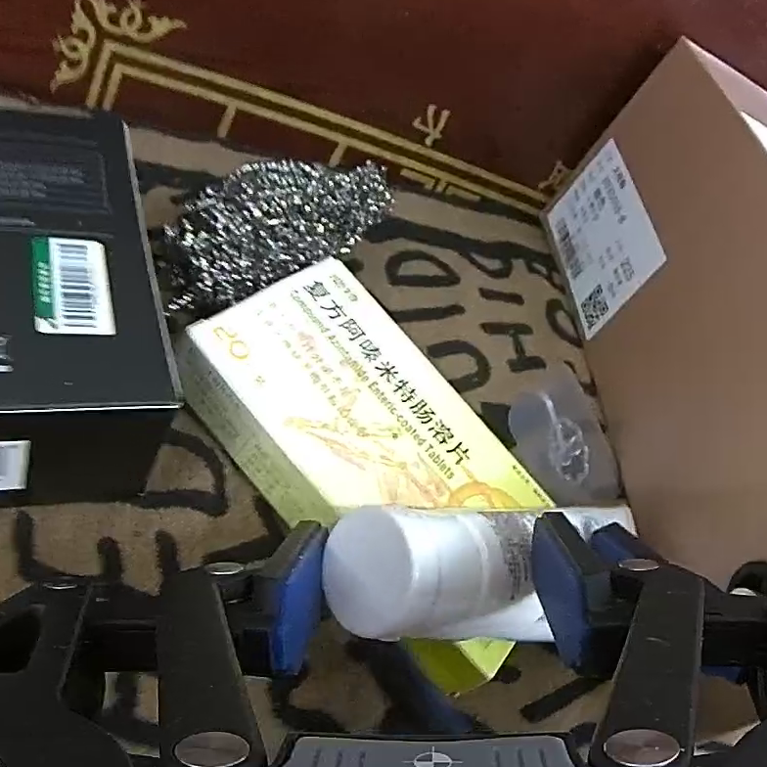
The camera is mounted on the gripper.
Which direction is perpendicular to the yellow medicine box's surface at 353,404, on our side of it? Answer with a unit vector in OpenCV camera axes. (0.45, -0.56, -0.69)
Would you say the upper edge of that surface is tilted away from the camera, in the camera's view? Yes
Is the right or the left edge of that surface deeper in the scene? The right edge
